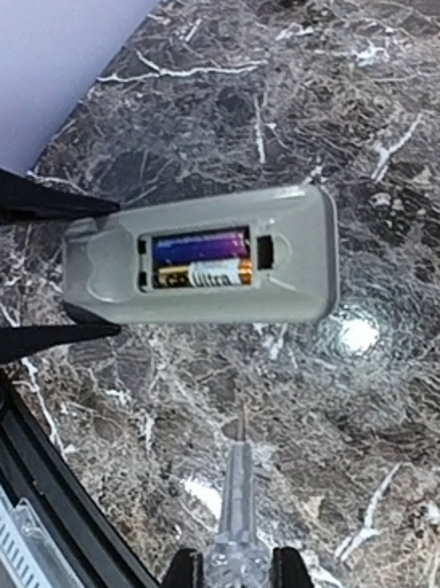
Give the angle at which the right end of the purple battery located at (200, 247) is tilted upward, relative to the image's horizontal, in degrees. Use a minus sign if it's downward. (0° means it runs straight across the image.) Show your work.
Ends: right (247, 242); left (152, 253)
Result: 7

